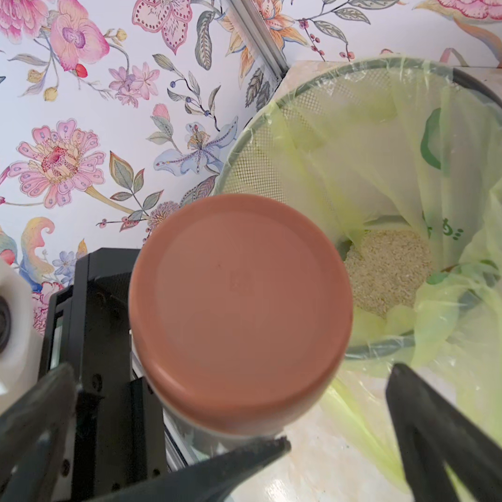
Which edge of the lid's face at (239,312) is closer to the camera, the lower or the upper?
the lower edge
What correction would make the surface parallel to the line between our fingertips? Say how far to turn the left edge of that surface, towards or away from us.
turn it away from us by 2°
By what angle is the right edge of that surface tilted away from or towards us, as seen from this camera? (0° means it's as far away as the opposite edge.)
away from us by 3°
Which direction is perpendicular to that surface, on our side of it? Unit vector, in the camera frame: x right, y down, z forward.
(0.08, -0.57, -0.82)
